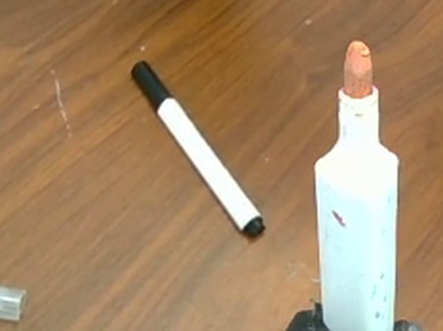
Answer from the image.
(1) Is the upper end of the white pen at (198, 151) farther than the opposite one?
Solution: Yes
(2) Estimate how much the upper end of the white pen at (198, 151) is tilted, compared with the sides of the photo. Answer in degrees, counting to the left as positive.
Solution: 36
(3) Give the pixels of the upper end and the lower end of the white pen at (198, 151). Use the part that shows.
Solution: (136, 64) and (258, 234)
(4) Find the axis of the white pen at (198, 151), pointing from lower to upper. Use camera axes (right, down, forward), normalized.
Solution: [-0.53, -0.75, 0.39]
